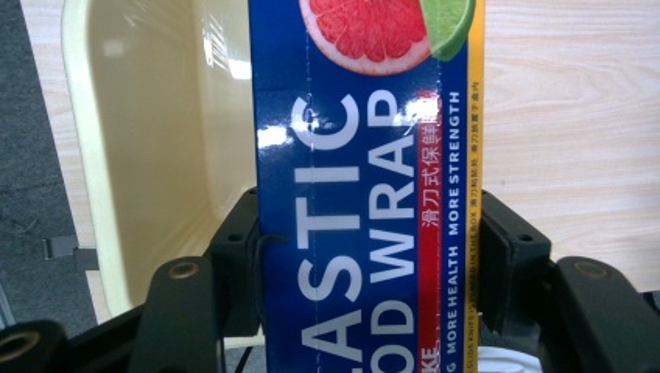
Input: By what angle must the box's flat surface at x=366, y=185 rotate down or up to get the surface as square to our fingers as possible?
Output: turn it 11 deg down
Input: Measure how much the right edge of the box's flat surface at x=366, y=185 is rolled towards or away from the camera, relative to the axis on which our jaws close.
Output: 2 deg away from the camera
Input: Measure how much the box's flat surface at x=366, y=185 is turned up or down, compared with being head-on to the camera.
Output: 7 deg down
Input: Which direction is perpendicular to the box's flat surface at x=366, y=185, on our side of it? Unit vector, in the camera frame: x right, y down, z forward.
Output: [0.03, 0.12, -0.99]
